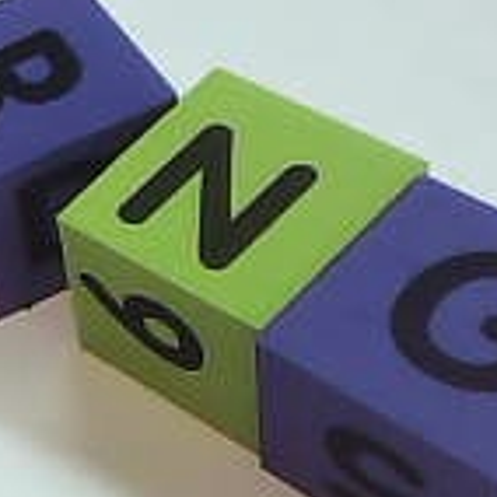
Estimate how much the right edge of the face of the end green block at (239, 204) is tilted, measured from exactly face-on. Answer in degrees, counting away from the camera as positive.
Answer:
-2
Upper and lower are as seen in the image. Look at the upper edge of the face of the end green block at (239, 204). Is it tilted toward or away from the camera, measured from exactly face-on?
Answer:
Away from the camera
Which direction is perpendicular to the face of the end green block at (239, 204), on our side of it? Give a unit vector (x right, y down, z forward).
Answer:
(-0.02, -0.60, -0.80)
